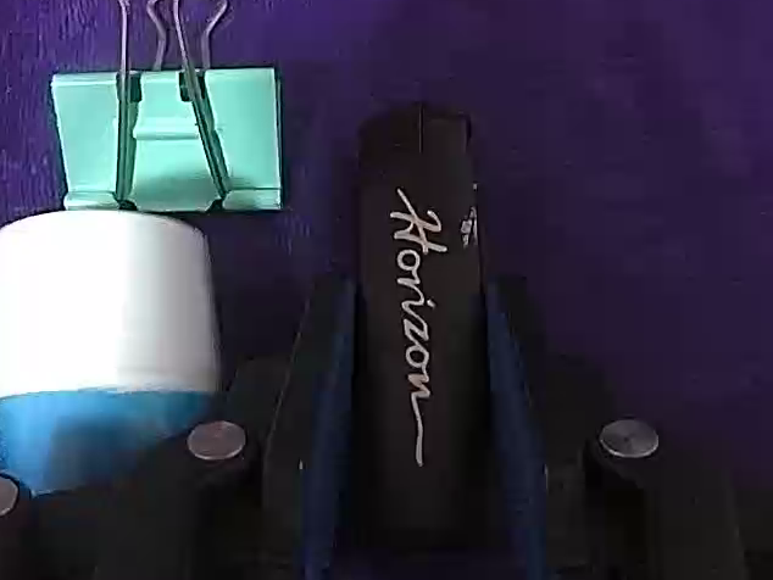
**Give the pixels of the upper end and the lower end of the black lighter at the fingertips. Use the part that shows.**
(x=405, y=105) and (x=429, y=545)

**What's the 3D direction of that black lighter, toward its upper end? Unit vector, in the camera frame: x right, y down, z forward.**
[-0.04, -0.97, 0.25]

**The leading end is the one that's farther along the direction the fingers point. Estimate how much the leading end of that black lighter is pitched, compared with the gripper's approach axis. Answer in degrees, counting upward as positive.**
46

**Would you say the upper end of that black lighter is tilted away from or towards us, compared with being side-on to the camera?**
Away from us

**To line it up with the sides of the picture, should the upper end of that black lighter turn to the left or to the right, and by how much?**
Turn it 3° to the right

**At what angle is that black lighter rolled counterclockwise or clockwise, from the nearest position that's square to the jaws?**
4° counterclockwise

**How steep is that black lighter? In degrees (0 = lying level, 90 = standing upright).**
0°

